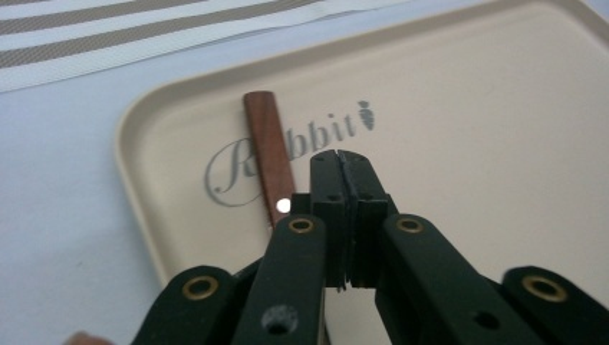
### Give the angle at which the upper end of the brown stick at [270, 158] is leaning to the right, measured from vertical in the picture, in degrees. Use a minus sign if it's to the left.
-9

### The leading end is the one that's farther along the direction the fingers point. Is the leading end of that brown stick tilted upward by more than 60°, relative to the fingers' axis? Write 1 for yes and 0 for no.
0

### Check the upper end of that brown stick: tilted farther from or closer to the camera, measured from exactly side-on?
farther

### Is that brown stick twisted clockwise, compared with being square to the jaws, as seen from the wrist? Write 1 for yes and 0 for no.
0

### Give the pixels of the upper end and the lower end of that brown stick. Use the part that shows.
[259, 91] and [282, 225]

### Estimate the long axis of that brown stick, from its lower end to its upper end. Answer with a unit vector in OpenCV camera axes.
[-0.19, -0.91, 0.38]

